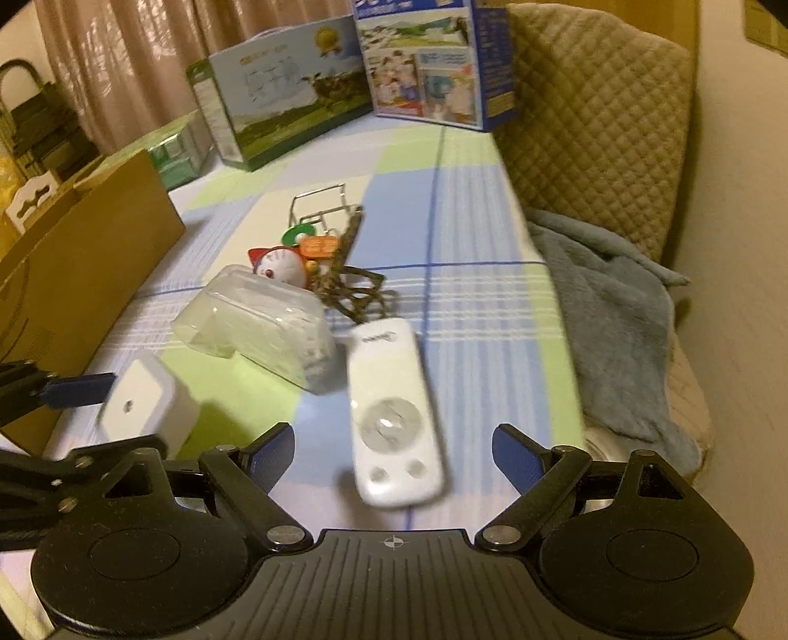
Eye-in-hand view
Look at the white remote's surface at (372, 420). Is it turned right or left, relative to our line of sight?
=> Left
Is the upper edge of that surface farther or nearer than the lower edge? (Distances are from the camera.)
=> Farther
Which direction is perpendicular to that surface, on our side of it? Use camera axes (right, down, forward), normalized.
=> x=-0.16, y=-0.69, z=-0.71
